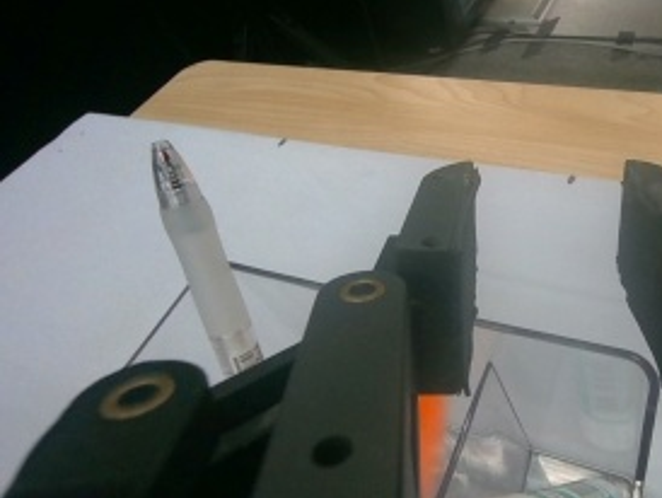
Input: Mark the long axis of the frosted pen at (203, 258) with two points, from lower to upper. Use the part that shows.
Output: (243, 371) and (161, 140)
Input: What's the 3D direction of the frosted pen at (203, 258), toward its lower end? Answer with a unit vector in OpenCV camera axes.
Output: (0.23, 0.90, 0.37)
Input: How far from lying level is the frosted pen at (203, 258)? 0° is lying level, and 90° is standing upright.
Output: 62°
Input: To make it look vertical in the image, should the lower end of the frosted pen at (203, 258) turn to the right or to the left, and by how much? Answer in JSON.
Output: {"turn": "left", "degrees": 20}
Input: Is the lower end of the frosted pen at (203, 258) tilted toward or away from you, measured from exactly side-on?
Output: Away
